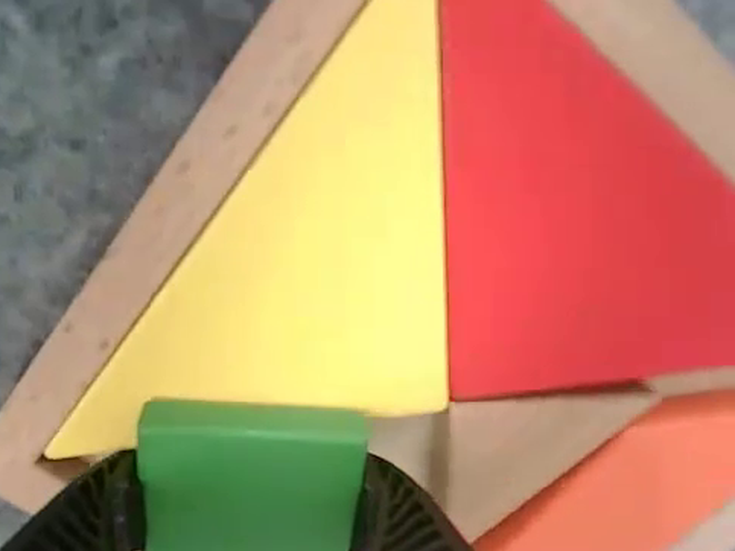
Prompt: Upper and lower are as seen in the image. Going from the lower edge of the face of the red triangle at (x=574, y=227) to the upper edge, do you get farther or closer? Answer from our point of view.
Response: Closer

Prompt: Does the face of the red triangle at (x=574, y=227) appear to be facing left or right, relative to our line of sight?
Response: Right

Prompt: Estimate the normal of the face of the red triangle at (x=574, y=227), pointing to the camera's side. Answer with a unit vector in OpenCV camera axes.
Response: (0.17, 0.29, -0.94)

